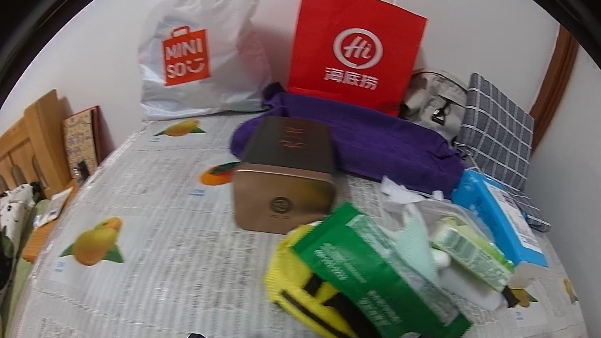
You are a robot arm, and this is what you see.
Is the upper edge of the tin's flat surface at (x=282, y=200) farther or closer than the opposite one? Closer.
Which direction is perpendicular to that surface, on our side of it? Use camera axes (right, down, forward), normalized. x=-0.04, y=0.48, z=-0.87
